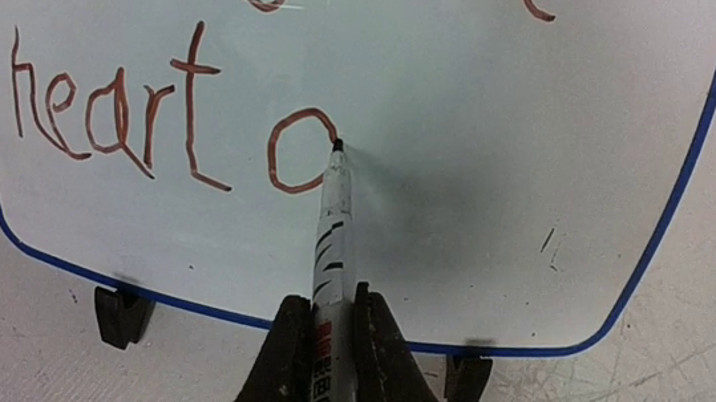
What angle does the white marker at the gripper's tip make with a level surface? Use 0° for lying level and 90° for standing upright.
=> 27 degrees
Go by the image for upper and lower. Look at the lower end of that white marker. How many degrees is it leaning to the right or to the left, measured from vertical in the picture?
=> left by 1 degree
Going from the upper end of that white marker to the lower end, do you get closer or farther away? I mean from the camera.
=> closer
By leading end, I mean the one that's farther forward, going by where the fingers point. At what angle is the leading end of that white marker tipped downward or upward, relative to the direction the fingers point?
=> down by 4 degrees
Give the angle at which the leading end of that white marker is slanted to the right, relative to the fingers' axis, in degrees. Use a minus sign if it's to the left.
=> 1
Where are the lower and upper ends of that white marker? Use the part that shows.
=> (332,401) and (337,139)
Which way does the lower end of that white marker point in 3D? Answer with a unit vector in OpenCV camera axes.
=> x=0.03, y=0.60, z=-0.80
